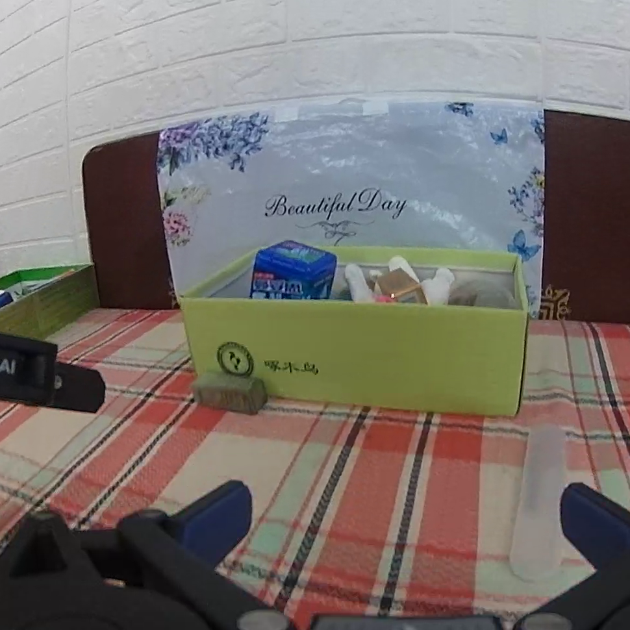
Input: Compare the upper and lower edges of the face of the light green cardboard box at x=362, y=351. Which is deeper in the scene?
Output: lower
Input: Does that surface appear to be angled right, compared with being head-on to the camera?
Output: no
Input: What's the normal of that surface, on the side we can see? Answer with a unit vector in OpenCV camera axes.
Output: (-0.34, 0.39, -0.85)
